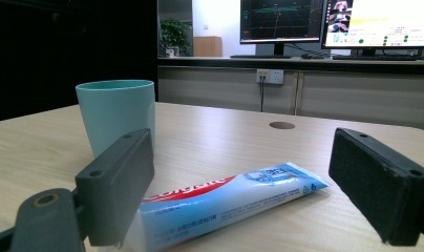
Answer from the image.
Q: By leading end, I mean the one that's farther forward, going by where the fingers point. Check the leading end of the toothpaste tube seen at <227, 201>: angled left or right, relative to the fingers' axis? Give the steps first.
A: Ends: right <321, 171>; left <126, 232>
Axis, left to right (right, down, forward): x=0.86, y=-0.09, z=0.50
Fingers: x=0.04, y=-0.31, z=0.95
Result: Right
